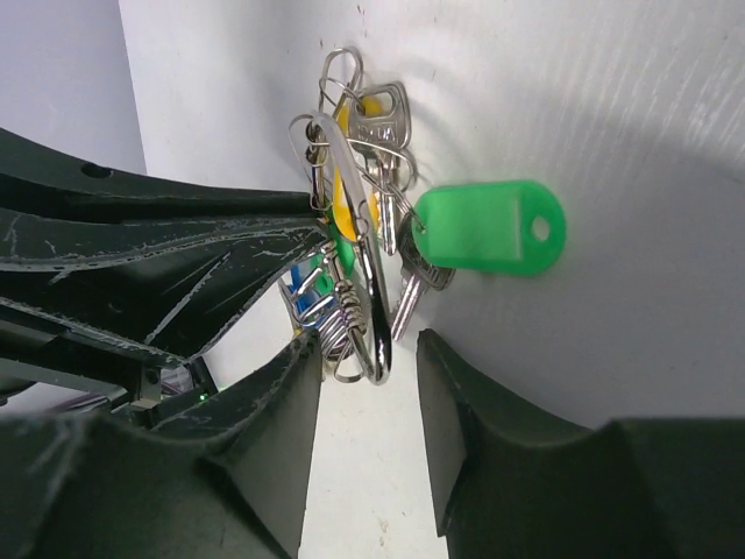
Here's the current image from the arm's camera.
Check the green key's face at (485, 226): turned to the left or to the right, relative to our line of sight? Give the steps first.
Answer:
Normal (right, down, forward): [-0.81, 0.21, -0.54]
Result: Left.
